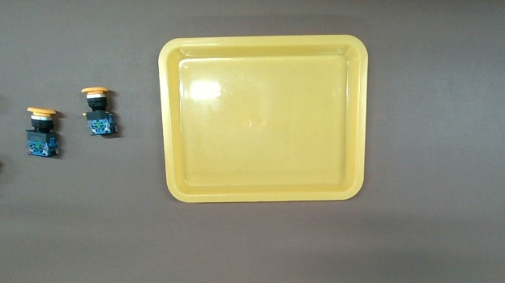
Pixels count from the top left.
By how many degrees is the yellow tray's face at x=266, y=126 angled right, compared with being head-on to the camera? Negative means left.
0
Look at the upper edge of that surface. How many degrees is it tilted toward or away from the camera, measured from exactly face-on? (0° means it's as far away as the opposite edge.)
Away by 3°
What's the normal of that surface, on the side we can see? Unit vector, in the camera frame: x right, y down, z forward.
[-0.03, 0.00, -1.00]
